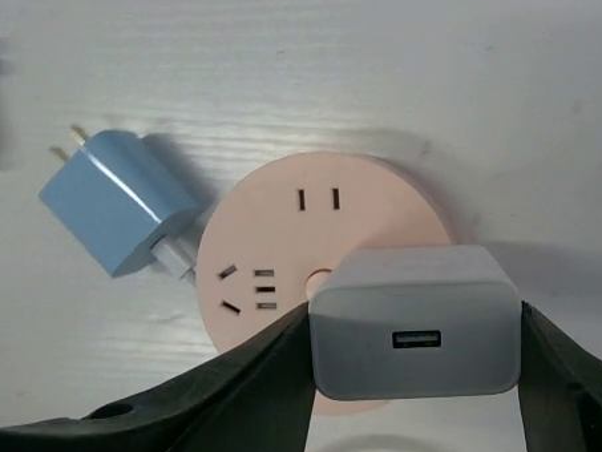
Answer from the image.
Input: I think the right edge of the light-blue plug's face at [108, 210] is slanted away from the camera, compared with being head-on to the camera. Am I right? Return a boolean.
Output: False
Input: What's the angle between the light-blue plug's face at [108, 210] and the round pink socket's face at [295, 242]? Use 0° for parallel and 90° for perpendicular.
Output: 2°
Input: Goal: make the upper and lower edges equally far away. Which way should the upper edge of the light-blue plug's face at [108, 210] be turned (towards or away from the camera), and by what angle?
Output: Turn it 7° away from the camera
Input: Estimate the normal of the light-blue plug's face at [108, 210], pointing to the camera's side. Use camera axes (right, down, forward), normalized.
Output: (-0.37, 0.11, -0.92)
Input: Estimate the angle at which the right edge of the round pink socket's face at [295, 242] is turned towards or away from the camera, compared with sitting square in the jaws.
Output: 5° towards the camera
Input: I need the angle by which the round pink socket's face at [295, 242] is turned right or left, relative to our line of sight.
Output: 21° left
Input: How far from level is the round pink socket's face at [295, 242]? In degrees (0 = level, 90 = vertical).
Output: 2°
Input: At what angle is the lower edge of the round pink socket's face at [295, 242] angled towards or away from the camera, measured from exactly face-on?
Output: 8° away from the camera
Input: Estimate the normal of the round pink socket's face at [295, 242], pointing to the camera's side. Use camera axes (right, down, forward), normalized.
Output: (-0.34, 0.10, -0.93)
